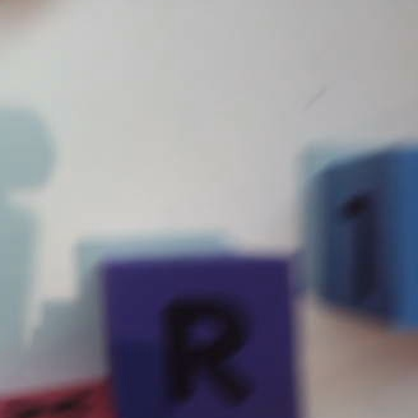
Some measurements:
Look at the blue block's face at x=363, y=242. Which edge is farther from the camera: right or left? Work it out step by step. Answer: Normal (right, down, forward): (-0.97, 0.05, -0.22)
Result: the left edge
